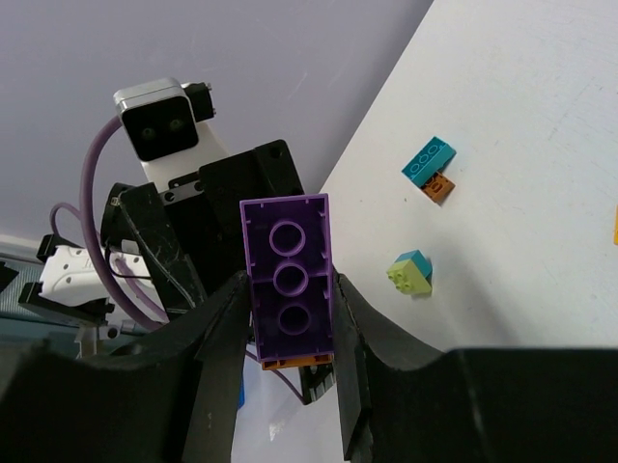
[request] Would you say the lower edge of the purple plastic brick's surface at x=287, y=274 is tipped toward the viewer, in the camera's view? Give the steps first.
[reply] Normal (right, down, forward): x=0.14, y=0.14, z=-0.98
Result: No
